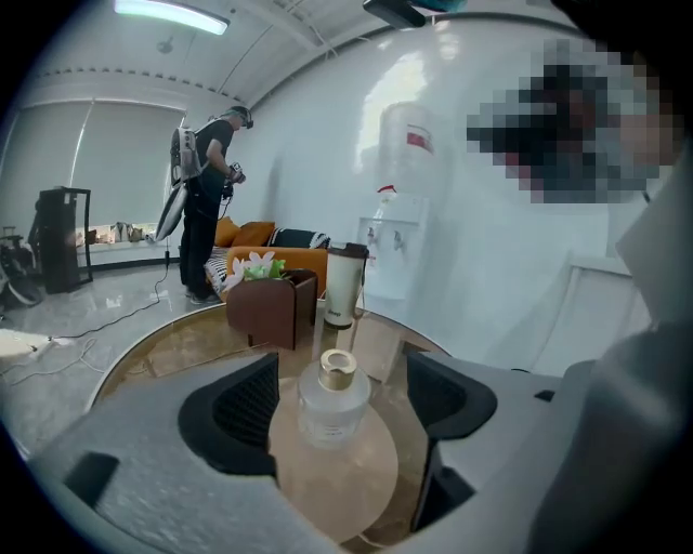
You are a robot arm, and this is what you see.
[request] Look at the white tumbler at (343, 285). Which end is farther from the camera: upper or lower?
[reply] The lower end
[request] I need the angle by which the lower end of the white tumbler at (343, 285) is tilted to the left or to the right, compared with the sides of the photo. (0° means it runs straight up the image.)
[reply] 8° to the left
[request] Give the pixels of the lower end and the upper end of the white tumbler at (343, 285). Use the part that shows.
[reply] (337, 328) and (348, 242)
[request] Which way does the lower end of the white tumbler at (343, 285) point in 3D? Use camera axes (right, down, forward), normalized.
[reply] [-0.14, 0.95, 0.28]
